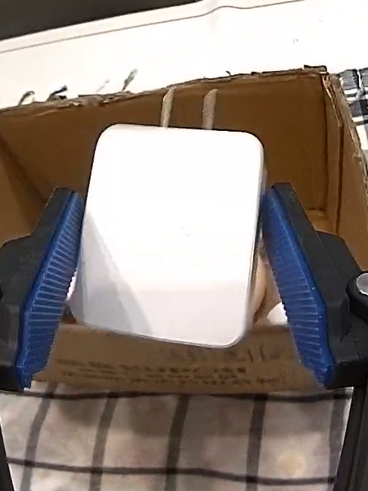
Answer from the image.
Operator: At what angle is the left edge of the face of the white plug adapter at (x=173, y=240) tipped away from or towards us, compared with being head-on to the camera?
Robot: 8° away
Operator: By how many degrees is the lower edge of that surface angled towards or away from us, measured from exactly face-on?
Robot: 1° away
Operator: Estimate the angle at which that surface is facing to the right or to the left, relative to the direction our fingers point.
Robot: 10° left
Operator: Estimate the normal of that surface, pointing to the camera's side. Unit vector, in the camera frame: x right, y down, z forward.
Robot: (-0.11, 0.04, -0.99)
